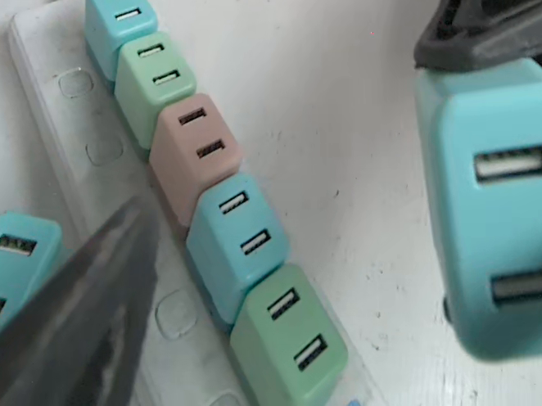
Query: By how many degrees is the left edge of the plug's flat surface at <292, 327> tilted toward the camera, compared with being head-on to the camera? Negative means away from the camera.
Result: 10
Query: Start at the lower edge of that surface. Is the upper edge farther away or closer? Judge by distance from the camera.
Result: Farther away
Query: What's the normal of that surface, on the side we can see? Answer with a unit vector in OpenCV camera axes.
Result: (0.14, -0.46, -0.88)
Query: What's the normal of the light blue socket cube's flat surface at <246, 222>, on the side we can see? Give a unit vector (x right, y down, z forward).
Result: (0.15, -0.46, -0.87)
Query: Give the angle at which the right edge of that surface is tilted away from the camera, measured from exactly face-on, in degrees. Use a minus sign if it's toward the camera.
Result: 8
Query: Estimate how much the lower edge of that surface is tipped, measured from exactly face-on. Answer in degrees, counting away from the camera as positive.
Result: -26
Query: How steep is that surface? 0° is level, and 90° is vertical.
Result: 1 deg
